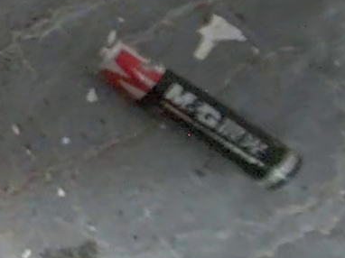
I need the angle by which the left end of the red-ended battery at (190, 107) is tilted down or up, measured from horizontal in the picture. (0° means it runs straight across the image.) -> 32° up
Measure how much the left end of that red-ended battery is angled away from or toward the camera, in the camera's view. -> 14° toward
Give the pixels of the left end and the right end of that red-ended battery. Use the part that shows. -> (102, 52) and (294, 173)
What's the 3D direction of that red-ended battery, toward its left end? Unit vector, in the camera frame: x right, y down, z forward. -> (-0.78, -0.58, -0.24)
